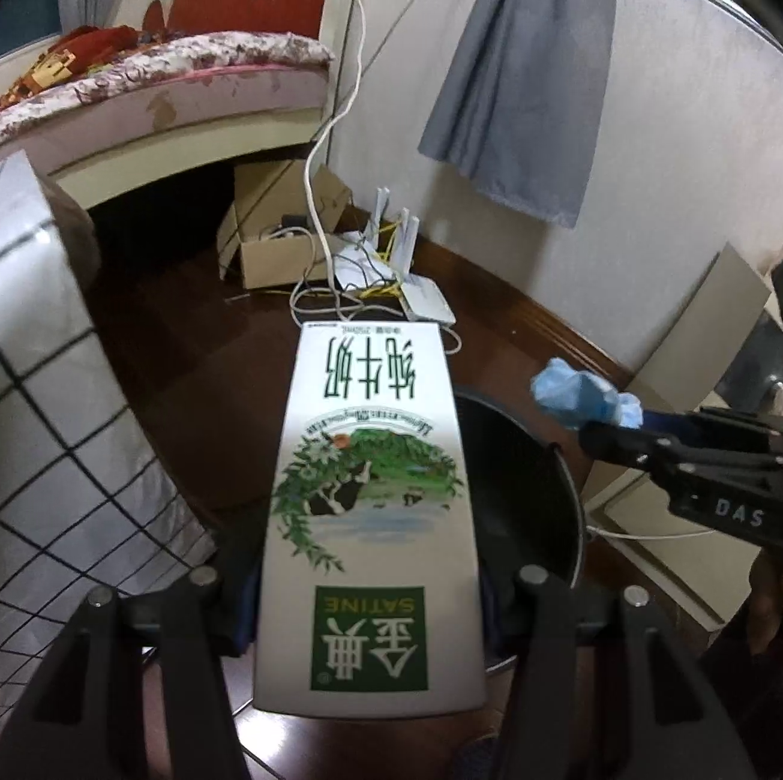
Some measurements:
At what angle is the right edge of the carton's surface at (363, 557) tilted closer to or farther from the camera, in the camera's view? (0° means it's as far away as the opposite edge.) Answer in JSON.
{"direction": "none", "degrees": 0}
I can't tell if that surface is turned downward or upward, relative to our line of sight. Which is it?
Up.
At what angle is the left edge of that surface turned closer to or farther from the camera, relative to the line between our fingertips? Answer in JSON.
{"direction": "none", "degrees": 0}
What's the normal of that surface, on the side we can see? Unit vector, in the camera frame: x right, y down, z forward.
(0.06, -0.66, -0.75)
